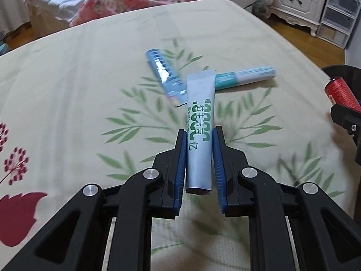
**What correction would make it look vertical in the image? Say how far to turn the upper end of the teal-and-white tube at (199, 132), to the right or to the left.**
turn it 2° to the left

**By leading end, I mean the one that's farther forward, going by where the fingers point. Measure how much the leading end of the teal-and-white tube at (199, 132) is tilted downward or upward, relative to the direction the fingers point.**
34° upward

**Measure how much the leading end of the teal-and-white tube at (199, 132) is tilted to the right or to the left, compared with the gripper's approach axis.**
3° to the right

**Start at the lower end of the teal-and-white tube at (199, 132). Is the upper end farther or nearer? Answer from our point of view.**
farther

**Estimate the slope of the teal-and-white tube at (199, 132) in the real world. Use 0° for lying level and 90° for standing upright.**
5°

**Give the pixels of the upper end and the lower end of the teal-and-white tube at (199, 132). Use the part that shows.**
(202, 70) and (197, 194)

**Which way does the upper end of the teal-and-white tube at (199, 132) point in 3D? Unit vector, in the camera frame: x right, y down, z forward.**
[0.09, -0.89, 0.45]

